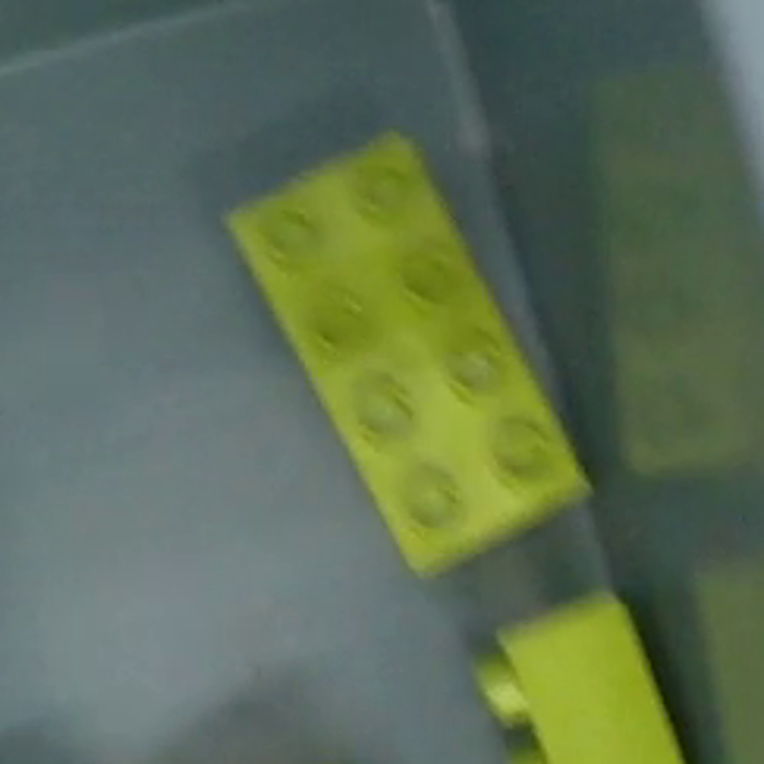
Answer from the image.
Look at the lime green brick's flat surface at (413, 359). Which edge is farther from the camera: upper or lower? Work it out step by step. Normal (right, down, forward): (-0.06, -0.17, -0.98)
Result: upper
